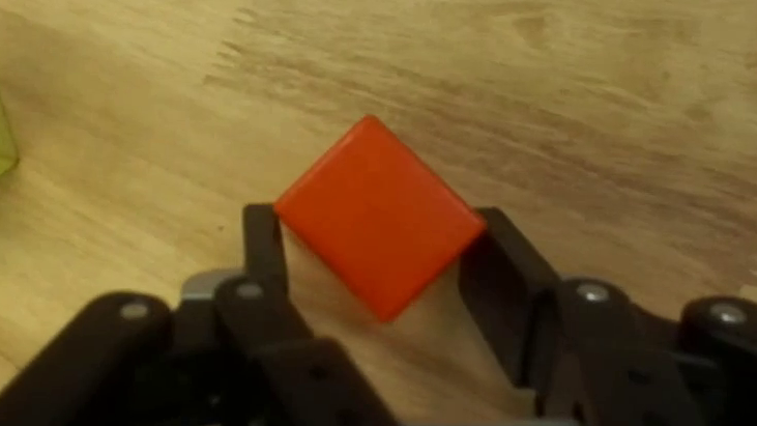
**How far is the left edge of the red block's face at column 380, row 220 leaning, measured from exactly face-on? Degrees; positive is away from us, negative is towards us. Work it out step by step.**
Normal (right, down, forward): [0.05, -0.04, -1.00]
Result: -3

